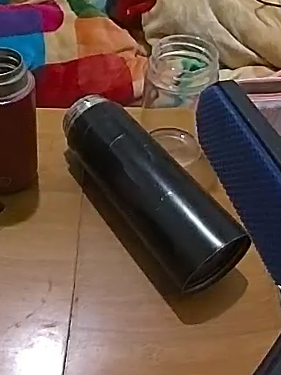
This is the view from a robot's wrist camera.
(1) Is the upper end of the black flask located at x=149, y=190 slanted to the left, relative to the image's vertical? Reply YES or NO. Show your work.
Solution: Ends: upper x=77, y=101; lower x=221, y=277
Result: YES
